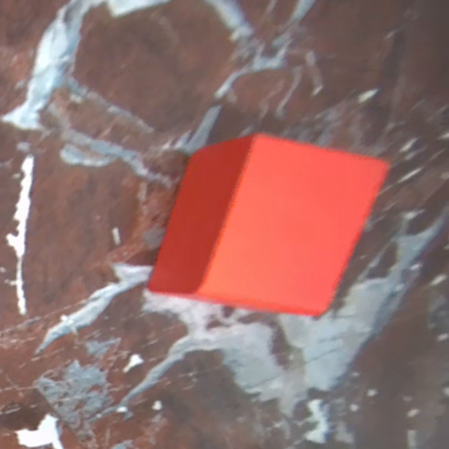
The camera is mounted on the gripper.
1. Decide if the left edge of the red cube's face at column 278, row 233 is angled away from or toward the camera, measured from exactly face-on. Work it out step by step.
Normal (right, down, forward): [0.70, 0.01, -0.71]
Result: Toward
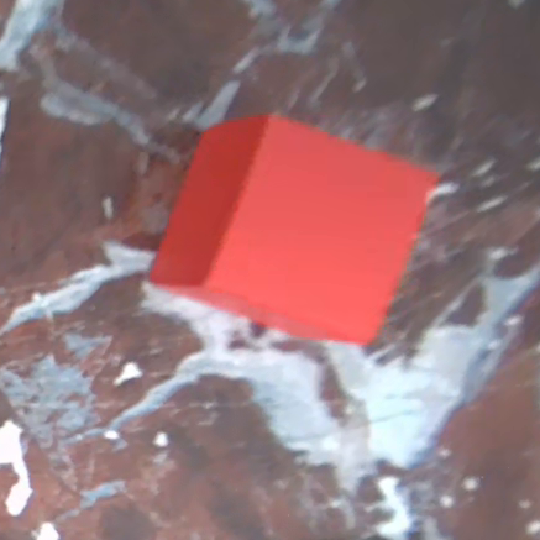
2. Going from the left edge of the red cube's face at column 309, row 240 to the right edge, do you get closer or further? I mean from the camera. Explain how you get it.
Normal (right, down, forward): [0.64, 0.04, -0.77]
Result: Further
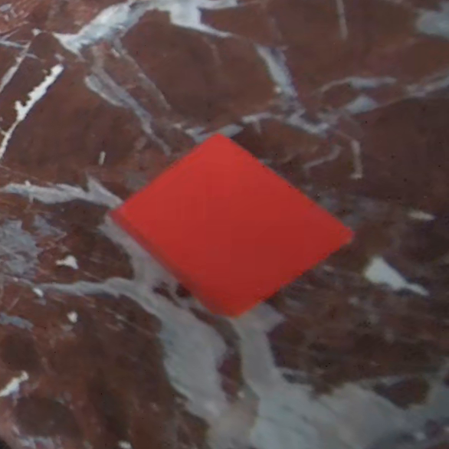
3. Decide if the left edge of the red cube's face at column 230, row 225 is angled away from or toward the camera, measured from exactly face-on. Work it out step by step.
Normal (right, down, forward): [0.28, -0.10, -0.95]
Result: Toward
